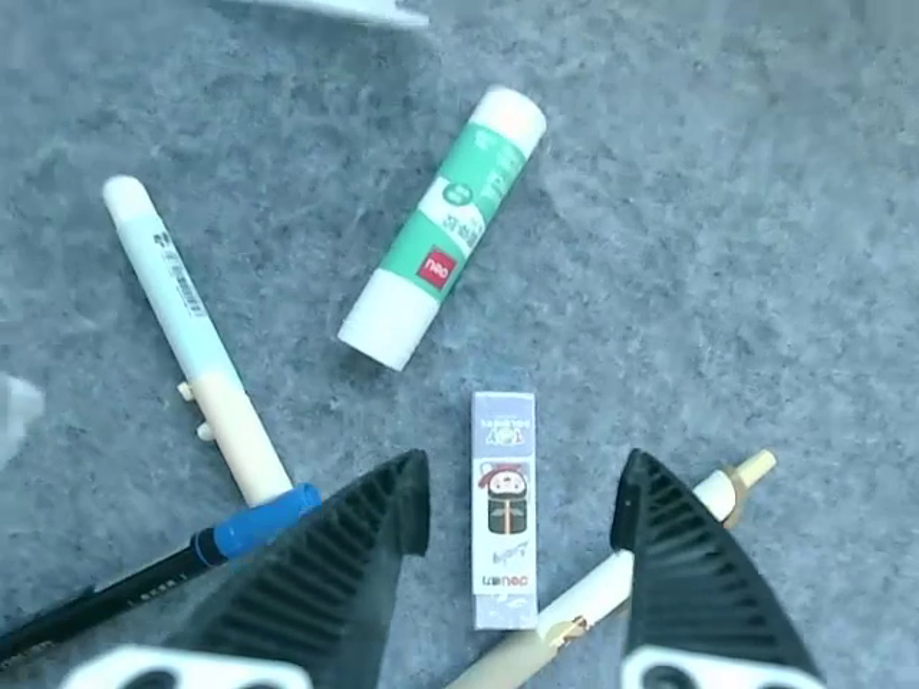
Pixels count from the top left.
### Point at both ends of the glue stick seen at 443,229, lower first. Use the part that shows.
365,354 and 526,96

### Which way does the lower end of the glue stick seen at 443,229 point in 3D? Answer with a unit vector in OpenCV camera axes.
(-0.51, 0.85, -0.11)

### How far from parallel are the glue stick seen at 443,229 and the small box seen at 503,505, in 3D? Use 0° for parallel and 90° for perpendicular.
30°.

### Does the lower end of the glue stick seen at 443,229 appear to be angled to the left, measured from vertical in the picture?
Yes.

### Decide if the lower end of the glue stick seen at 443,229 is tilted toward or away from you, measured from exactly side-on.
Toward me.

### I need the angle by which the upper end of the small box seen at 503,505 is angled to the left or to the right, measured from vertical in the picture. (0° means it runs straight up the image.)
0°.

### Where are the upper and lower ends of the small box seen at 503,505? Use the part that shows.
503,392 and 502,629

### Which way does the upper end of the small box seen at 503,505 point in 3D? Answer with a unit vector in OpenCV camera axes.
(0.01, -1.00, 0.08)

